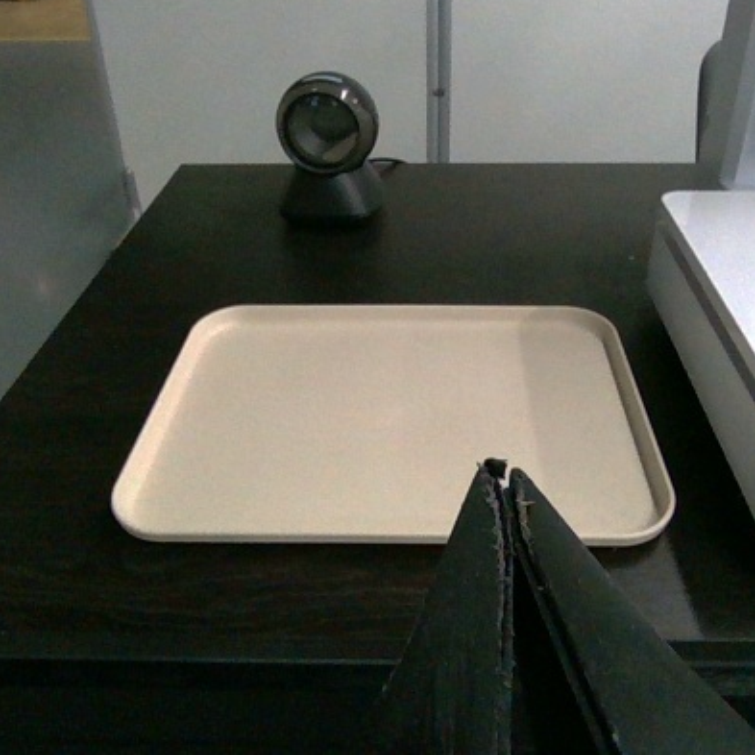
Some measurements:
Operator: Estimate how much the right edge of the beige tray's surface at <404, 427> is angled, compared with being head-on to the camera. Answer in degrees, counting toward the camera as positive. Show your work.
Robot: Normal (right, down, forward): (-0.05, -0.80, -0.60)
Result: 3
